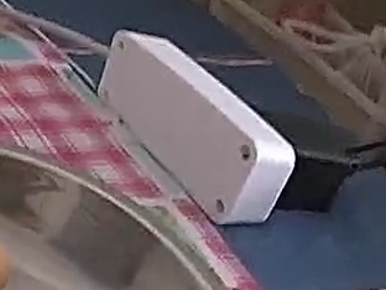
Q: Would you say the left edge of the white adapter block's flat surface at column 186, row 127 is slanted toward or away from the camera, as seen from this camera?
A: Away
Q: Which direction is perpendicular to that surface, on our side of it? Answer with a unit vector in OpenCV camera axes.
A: x=-0.71, y=-0.05, z=-0.70
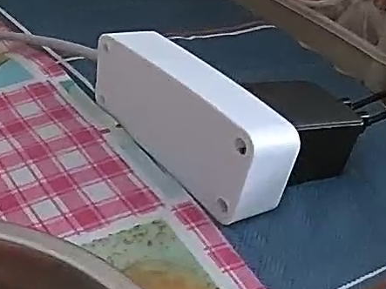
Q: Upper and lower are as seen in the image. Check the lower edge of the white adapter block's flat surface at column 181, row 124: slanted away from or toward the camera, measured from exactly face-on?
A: Away
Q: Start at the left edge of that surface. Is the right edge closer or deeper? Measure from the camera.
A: Closer
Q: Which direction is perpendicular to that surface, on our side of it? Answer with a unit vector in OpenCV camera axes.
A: x=-0.77, y=0.16, z=-0.62
